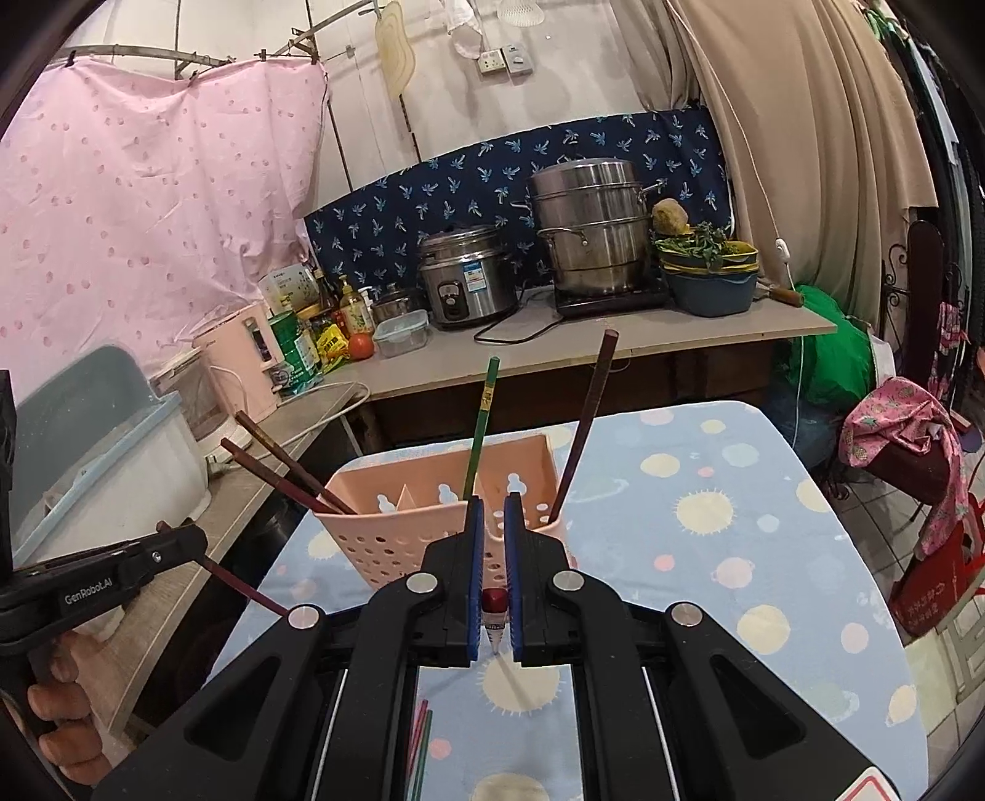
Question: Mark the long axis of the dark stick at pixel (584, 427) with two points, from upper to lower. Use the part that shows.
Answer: (613, 329) and (550, 523)

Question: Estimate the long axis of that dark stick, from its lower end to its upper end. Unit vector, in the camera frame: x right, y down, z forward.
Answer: x=0.11, y=-0.82, z=-0.56

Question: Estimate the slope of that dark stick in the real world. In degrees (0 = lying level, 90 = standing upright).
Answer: 67°

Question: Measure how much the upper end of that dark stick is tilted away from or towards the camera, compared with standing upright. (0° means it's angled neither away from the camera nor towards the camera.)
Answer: 7° towards

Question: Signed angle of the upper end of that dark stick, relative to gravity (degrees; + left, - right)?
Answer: -22

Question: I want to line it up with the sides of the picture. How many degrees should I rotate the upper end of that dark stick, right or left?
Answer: Turn it 18° left

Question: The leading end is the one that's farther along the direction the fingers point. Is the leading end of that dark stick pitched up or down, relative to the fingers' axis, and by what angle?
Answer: 68° down

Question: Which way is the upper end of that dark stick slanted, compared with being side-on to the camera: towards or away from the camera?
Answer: Towards

